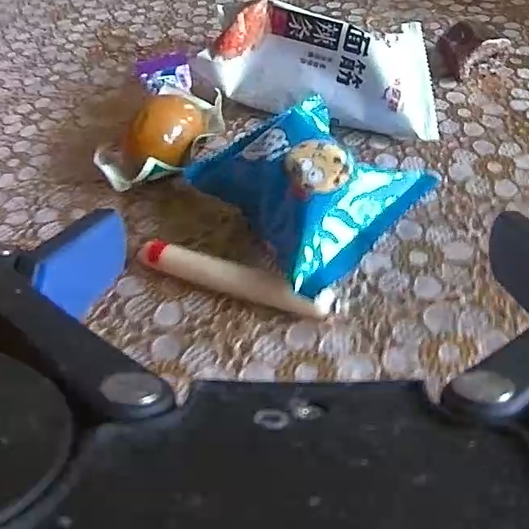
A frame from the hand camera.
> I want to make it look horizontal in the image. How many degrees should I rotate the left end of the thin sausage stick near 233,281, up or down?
turn it 19° down
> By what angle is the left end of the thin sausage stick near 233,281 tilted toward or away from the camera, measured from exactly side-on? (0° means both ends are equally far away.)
22° away
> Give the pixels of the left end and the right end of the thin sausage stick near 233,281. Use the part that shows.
138,246 and 330,312
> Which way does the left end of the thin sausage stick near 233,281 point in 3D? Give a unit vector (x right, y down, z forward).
x=-0.90, y=-0.29, z=0.32
